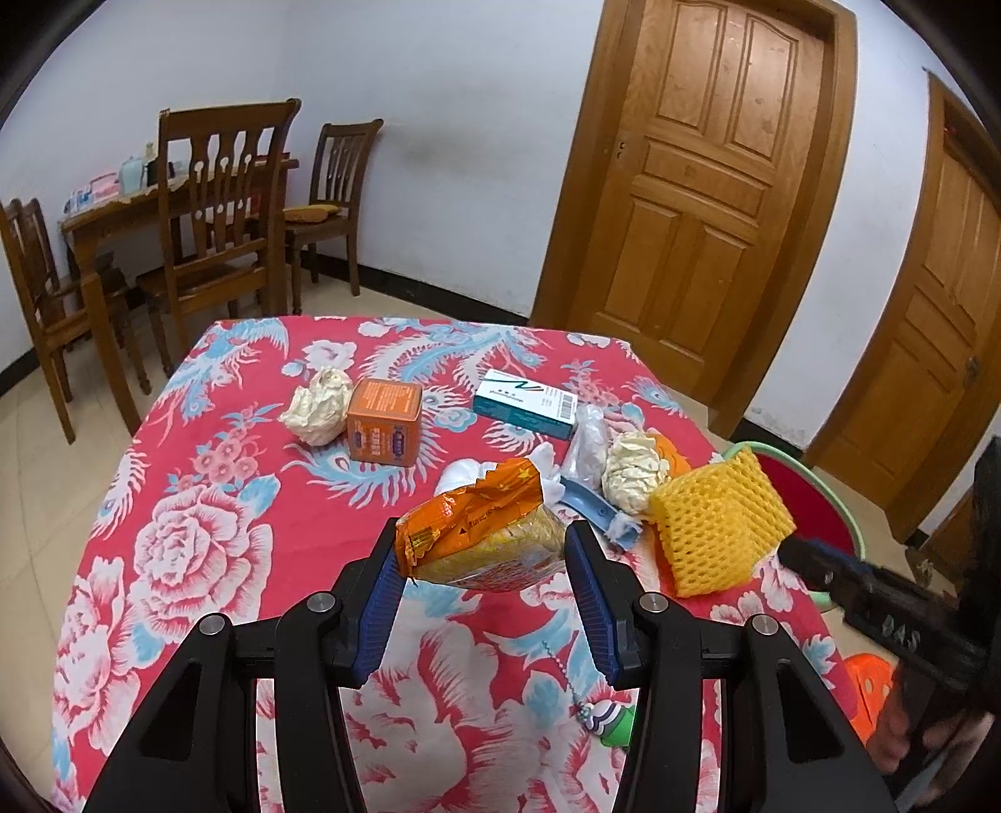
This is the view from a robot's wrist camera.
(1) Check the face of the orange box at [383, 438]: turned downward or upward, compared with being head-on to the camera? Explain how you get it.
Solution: Normal (right, down, forward): x=0.06, y=0.57, z=-0.82
Result: Downward
